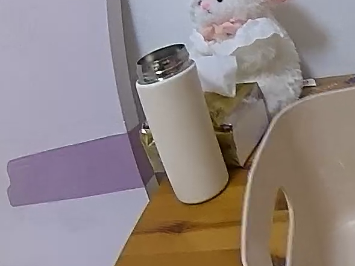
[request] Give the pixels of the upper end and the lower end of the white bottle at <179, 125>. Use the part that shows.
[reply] <156, 50> and <208, 199>
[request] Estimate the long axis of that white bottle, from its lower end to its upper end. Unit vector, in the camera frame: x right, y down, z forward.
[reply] (-0.35, -0.86, -0.38)
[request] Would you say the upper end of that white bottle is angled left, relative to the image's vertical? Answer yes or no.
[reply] Yes.
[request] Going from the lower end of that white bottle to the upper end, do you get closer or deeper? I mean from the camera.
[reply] Closer.
